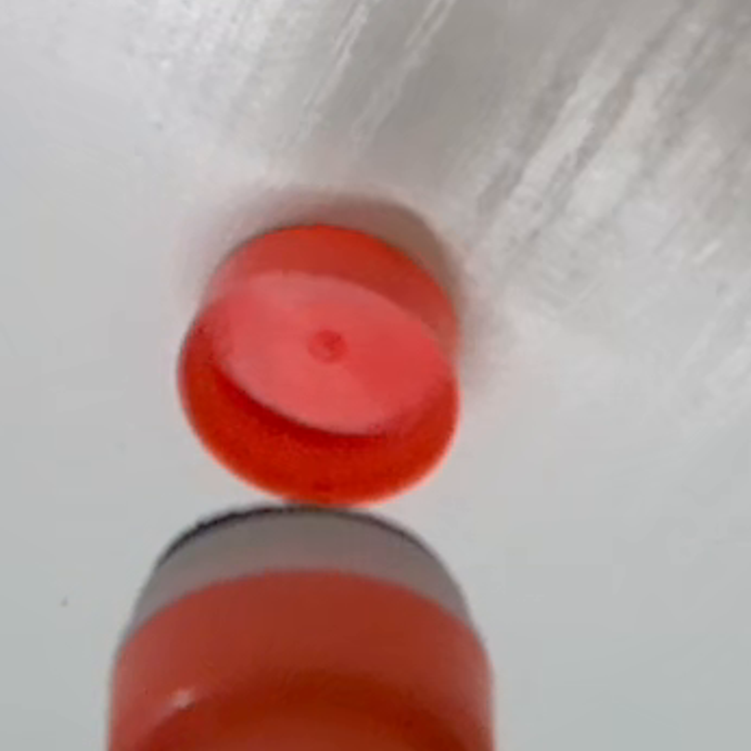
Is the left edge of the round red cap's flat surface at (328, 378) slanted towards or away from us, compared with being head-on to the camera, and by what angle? Away by 10°.
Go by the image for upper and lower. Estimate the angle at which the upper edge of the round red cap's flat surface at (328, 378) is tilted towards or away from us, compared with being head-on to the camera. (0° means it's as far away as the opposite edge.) Towards by 41°.
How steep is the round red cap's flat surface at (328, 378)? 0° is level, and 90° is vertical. 2°.
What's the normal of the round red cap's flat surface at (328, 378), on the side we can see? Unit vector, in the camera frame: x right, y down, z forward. (-0.10, 0.64, -0.76)
